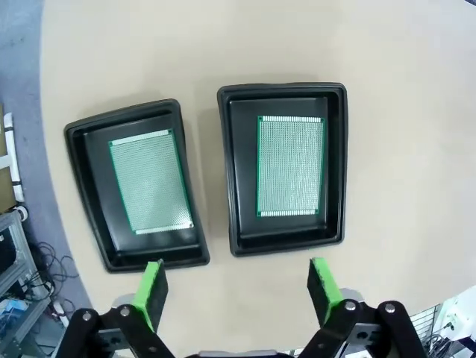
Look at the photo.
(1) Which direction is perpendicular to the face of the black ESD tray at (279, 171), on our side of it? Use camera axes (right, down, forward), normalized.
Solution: [0.07, 0.25, -0.96]
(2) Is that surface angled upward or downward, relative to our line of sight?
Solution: down
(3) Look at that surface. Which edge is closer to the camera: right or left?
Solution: left
